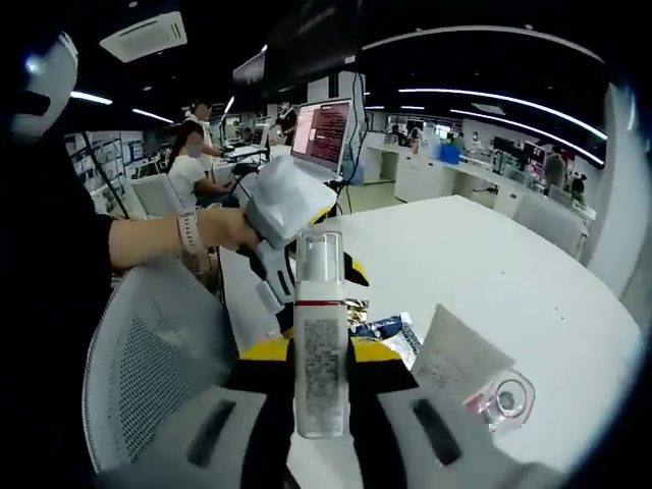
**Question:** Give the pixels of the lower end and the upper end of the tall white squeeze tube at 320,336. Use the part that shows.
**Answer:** 321,437 and 319,231

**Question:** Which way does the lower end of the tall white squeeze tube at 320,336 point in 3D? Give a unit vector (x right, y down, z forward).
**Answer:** [0.01, 0.94, -0.34]

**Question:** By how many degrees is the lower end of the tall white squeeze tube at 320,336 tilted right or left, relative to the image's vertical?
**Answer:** 1° right

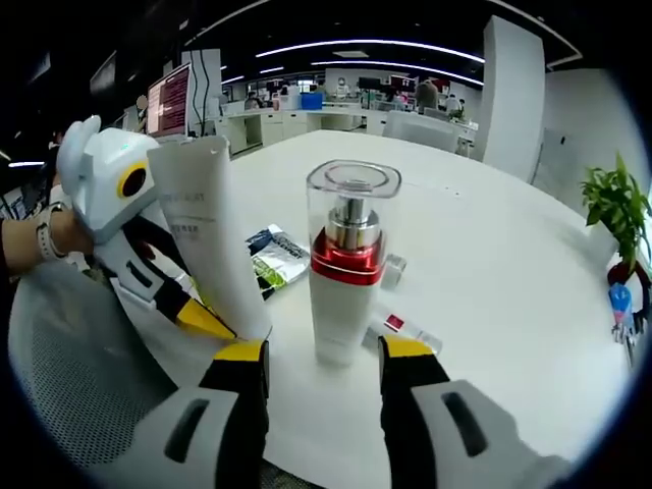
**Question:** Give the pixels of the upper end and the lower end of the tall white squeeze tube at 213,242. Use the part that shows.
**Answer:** 186,137 and 257,341

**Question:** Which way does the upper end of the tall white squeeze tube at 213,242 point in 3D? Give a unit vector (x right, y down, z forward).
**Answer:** [-0.04, -0.83, -0.56]

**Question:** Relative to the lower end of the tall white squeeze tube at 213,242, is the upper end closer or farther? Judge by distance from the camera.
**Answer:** closer

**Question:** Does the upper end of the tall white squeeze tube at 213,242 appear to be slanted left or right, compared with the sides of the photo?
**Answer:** left

